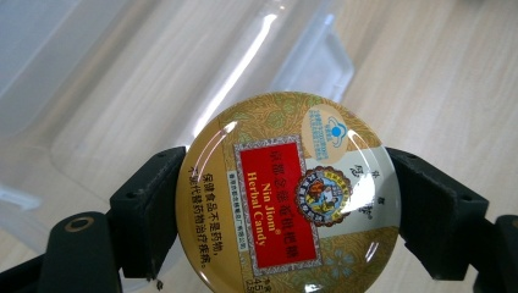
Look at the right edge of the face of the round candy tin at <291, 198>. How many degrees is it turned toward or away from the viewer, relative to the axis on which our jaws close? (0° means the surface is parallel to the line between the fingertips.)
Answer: 0 degrees.
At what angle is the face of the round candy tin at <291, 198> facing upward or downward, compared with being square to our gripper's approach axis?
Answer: 22 degrees up.
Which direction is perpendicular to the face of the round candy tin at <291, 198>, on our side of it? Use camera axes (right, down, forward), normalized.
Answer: x=0.00, y=-0.09, z=-1.00
